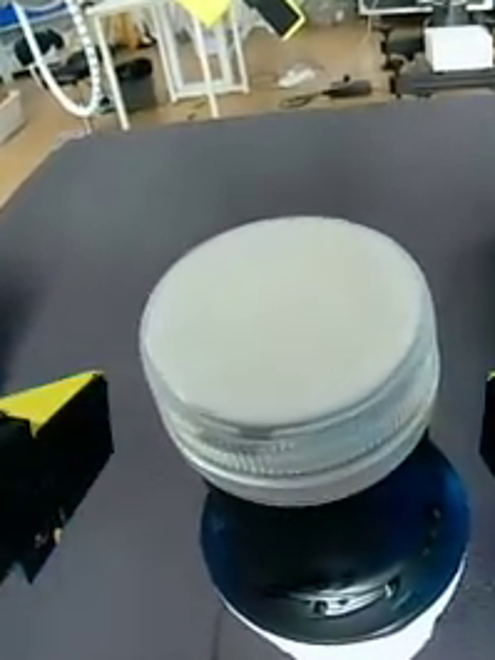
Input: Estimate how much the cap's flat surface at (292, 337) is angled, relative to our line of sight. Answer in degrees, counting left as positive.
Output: 11
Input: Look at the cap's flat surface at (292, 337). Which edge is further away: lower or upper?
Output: Upper
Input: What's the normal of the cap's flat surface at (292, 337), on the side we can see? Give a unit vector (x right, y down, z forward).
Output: [-0.21, -0.62, -0.75]
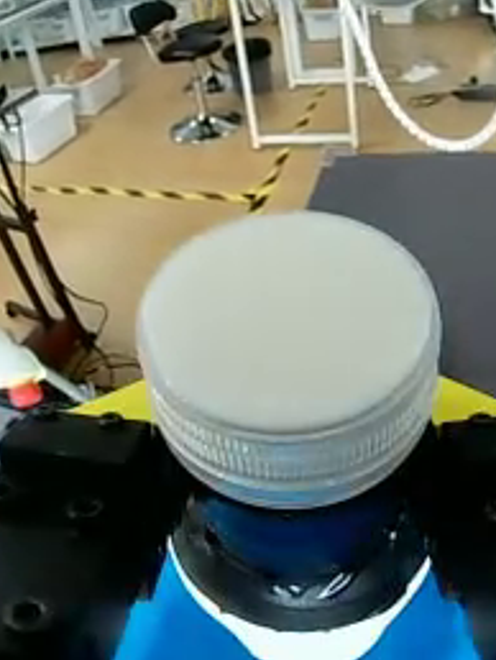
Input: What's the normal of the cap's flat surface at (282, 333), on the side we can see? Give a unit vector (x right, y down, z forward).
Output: [-0.12, -0.53, -0.84]
